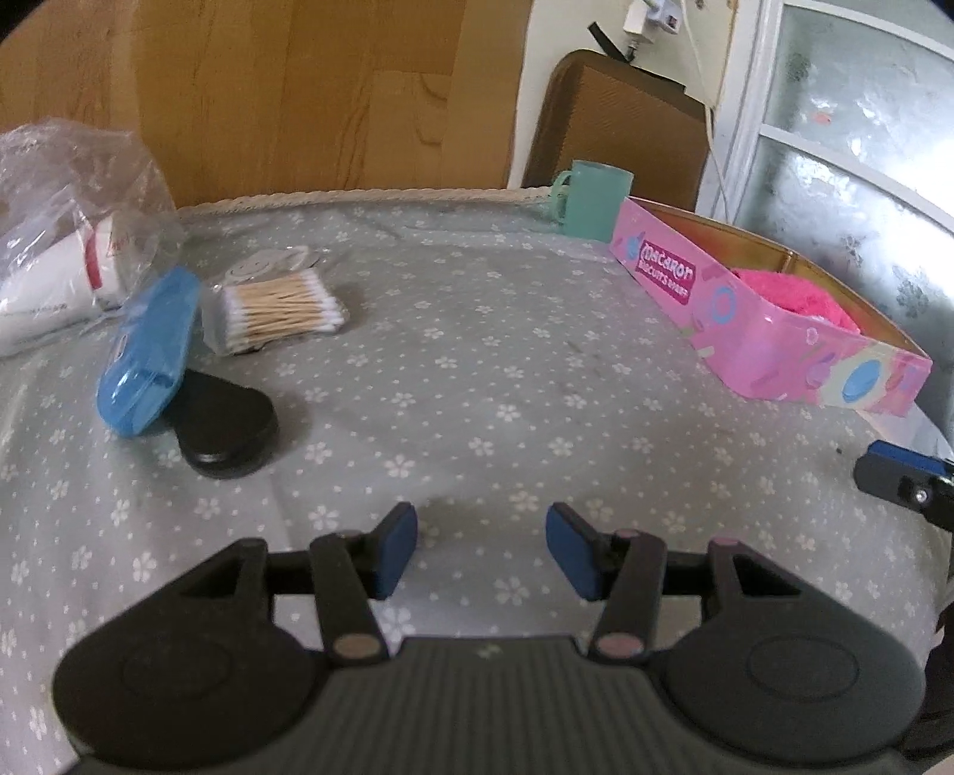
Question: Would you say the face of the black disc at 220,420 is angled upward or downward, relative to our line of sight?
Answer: Up.

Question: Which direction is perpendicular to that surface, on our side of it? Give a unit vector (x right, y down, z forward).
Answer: (0.11, -0.79, -0.60)

